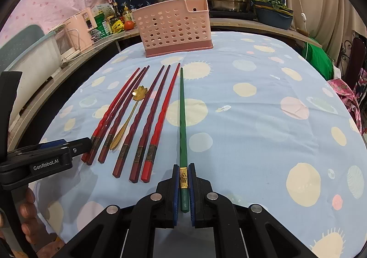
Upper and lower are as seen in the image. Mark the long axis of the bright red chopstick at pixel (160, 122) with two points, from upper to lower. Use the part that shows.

(179, 63) and (144, 182)

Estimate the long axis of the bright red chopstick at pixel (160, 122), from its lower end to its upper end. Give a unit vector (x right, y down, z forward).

[0.12, -0.77, 0.63]

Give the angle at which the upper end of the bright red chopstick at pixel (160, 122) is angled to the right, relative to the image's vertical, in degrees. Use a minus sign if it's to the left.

17

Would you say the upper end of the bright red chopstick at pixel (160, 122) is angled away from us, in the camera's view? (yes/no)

Yes.

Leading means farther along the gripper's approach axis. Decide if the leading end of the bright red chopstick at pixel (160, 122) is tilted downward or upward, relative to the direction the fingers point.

Upward.

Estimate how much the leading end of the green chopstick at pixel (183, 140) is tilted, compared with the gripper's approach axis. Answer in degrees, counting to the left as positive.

2

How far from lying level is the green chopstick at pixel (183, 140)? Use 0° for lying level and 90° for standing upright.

3°.

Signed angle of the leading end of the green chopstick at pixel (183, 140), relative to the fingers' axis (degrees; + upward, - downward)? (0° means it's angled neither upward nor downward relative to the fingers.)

34

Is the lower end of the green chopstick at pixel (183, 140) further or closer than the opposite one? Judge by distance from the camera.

Closer.

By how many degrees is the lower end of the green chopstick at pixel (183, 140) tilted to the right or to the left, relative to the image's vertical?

To the right by 1°.

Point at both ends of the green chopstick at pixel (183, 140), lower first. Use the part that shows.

(184, 212) and (181, 67)

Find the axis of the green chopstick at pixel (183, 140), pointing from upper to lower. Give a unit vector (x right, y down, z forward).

[0.02, 0.72, -0.69]

